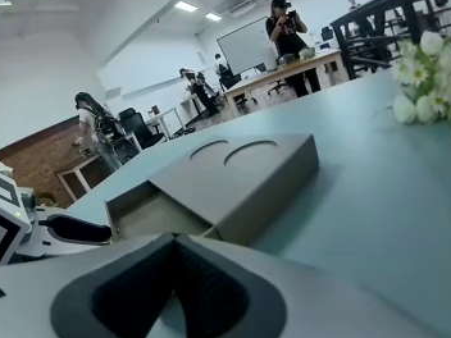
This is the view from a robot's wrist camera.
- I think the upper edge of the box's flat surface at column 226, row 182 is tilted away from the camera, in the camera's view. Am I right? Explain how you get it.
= Normal (right, down, forward): [-0.35, -0.84, -0.42]
Result: Yes.
